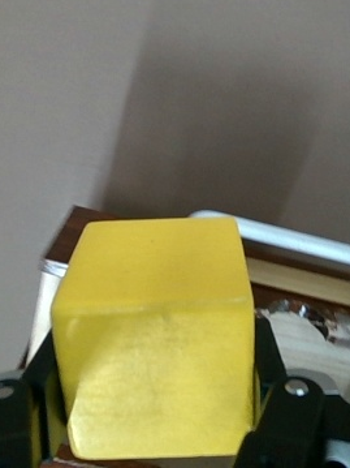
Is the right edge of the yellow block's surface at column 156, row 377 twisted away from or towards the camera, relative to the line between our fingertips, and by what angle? 1° towards
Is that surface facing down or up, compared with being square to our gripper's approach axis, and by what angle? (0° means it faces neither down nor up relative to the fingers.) 9° down
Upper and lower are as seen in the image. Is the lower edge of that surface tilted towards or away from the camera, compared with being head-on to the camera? Away
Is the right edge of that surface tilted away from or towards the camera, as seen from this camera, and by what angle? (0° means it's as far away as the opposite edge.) 6° towards
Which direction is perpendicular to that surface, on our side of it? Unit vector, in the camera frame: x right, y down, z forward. [-0.05, 0.41, -0.91]
